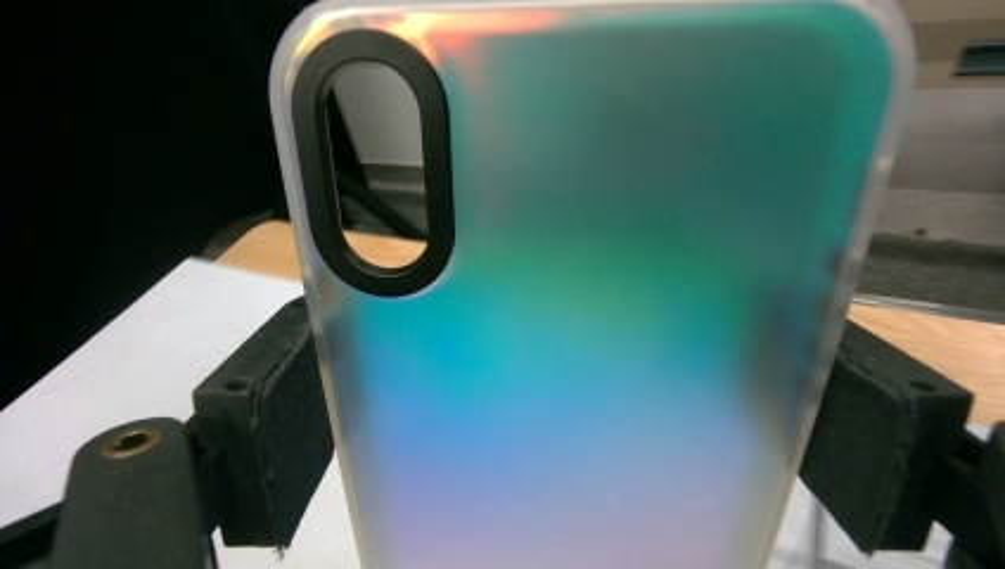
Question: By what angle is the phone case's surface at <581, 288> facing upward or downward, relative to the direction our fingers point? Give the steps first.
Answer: Normal (right, down, forward): x=-0.04, y=0.44, z=-0.90
Fingers: x=-0.01, y=-0.31, z=0.95
Result: Down by 8°

